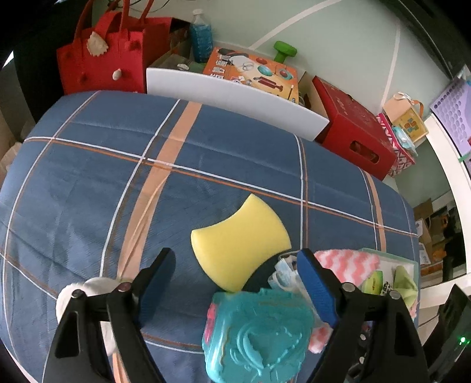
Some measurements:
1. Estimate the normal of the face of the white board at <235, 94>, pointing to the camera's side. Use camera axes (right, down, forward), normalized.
[-0.05, 0.71, -0.70]
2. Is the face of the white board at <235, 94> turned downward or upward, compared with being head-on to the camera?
Down
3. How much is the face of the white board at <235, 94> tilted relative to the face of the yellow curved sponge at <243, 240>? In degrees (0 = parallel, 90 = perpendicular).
73 degrees
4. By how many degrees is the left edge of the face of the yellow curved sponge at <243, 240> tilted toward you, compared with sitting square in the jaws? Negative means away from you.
16
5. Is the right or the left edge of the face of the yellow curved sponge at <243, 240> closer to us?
Left
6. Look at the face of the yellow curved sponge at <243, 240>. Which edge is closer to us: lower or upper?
Lower
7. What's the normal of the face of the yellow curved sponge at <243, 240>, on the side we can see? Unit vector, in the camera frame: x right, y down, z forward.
[0.30, -0.41, -0.86]
